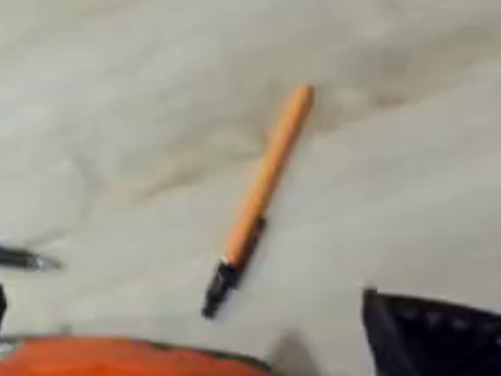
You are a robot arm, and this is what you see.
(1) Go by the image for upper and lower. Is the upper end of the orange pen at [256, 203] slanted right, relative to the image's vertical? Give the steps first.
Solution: Ends: upper [304, 85]; lower [209, 318]
Result: Yes.
